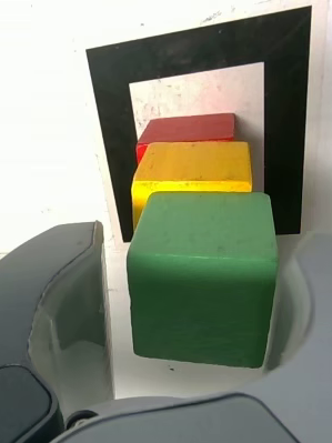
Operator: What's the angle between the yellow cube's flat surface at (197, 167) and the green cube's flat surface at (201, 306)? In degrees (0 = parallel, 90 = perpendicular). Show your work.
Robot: Normal (right, down, forward): x=-0.04, y=-0.86, z=-0.50
Other normal: x=-0.15, y=0.41, z=-0.90
Result: 84 deg
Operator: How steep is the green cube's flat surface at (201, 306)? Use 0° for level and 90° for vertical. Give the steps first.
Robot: Normal (right, down, forward): x=-0.15, y=0.41, z=-0.90
Up: x=-0.11, y=0.47, z=-0.87
Result: 5 deg
